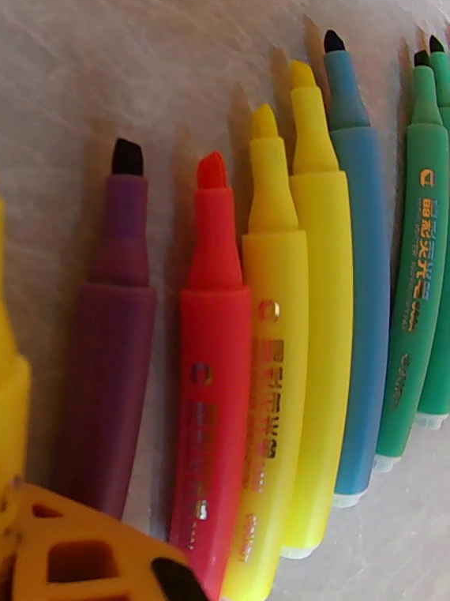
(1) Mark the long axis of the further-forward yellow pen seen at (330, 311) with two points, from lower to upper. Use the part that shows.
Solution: (303, 558) and (296, 61)
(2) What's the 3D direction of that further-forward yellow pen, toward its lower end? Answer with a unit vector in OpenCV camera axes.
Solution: (0.08, 0.99, 0.13)
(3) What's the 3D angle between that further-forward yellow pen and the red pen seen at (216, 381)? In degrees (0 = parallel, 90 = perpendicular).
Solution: 3°
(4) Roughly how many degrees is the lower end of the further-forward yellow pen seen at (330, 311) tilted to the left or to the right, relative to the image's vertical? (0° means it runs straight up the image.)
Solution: Right by 1°
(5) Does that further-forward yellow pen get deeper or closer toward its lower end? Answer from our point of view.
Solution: Deeper
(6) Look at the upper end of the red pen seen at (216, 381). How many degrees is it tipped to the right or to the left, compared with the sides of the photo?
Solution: Right by 3°
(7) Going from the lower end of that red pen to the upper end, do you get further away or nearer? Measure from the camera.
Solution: Nearer
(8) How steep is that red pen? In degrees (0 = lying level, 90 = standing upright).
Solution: 1°
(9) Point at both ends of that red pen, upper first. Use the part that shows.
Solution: (207, 153) and (187, 600)
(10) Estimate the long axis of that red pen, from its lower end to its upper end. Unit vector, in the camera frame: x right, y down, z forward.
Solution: (-0.03, -0.99, -0.14)
